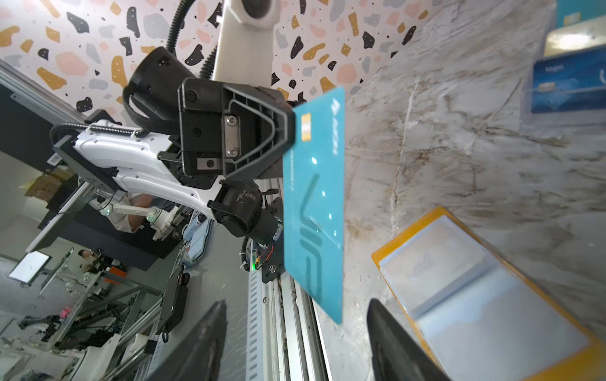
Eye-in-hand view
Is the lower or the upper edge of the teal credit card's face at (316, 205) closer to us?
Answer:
upper
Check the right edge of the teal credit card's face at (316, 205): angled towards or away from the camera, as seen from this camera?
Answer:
towards
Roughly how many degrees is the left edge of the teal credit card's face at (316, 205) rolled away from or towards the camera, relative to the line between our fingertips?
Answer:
62° away
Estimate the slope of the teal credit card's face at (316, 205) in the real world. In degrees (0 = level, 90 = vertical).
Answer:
39°
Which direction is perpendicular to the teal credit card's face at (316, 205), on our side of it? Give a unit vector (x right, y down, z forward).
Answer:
(-0.86, 0.07, -0.51)
